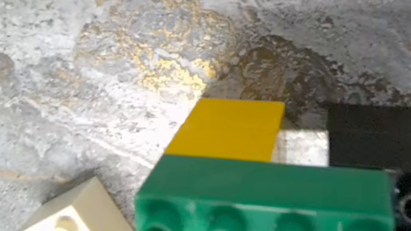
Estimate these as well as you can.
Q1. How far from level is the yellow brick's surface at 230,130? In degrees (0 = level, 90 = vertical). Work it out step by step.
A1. Normal (right, down, forward): [0.02, -0.92, -0.38]
Up: [-0.26, 0.41, -0.88]
Result: 87°

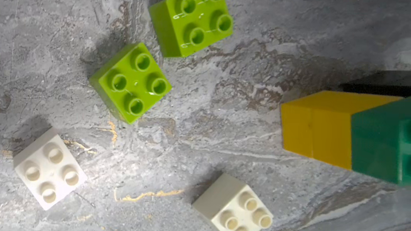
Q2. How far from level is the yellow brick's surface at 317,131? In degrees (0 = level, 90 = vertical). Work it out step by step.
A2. Normal (right, down, forward): [-0.85, 0.22, -0.48]
Up: [0.60, 0.16, -0.78]
Result: 84°

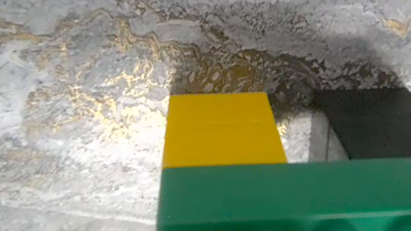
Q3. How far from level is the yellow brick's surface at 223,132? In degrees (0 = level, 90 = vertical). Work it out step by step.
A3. Normal (right, down, forward): [-0.05, -0.88, -0.47]
Up: [0.00, 0.47, -0.89]
Result: 90°

